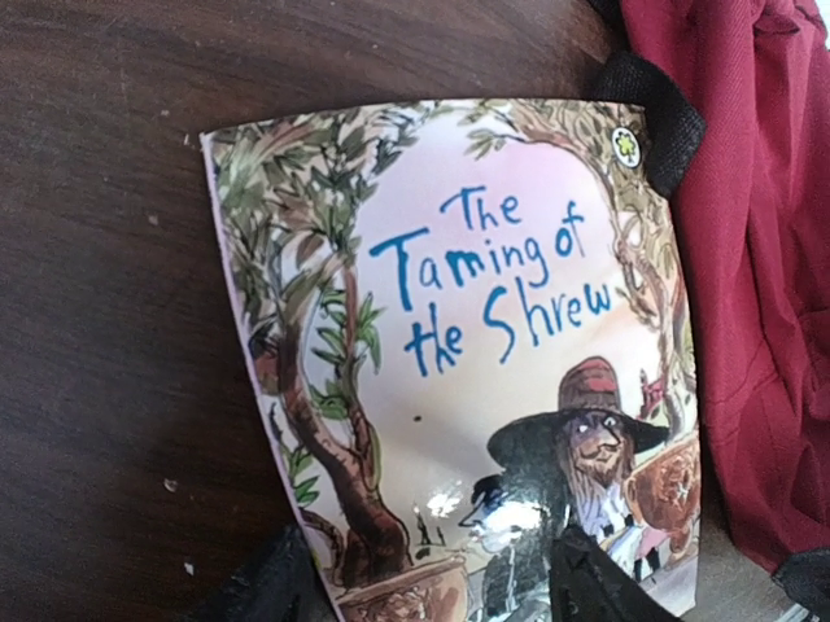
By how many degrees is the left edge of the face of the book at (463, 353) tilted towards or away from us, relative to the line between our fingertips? Towards by 18°.
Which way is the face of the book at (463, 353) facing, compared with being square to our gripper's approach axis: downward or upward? Up.
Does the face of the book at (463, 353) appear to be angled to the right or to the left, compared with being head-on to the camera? Right.
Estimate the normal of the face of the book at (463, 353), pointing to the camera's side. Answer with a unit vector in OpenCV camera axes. x=0.28, y=-0.01, z=-0.96
